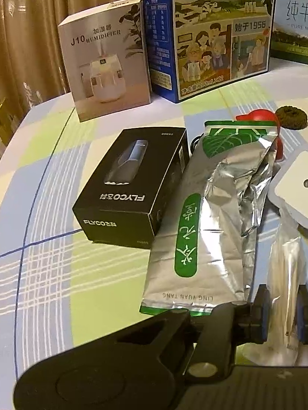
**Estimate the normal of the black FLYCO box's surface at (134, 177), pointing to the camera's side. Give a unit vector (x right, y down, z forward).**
(-0.21, -0.68, -0.70)

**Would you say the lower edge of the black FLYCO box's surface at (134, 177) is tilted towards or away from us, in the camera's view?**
towards

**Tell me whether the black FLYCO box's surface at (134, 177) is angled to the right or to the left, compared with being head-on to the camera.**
left

